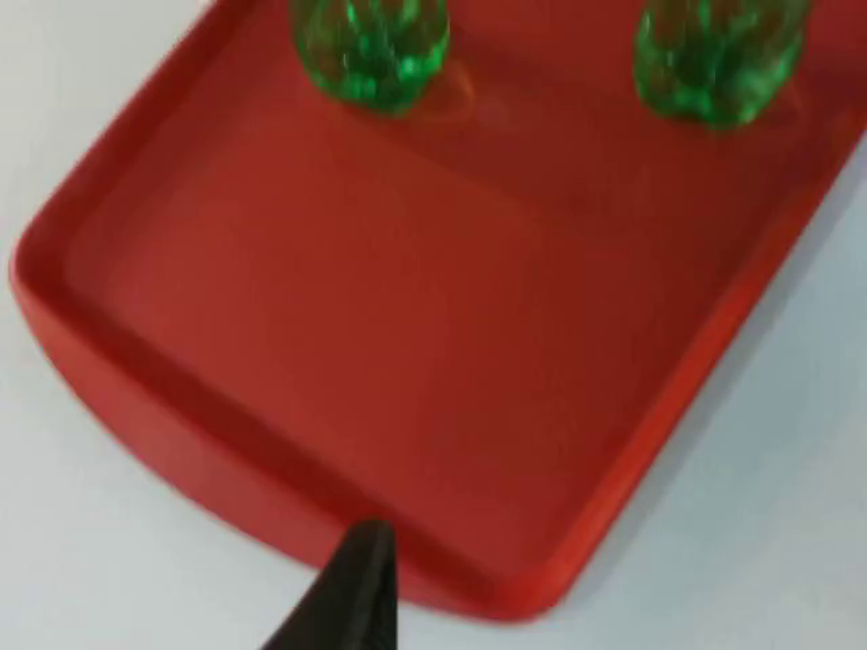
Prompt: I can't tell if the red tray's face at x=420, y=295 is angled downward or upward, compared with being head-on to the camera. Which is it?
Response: up

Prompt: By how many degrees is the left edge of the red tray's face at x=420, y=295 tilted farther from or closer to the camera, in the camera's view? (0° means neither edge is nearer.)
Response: 7 degrees farther

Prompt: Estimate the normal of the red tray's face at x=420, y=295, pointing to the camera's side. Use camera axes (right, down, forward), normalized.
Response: [-0.09, -0.29, -0.95]

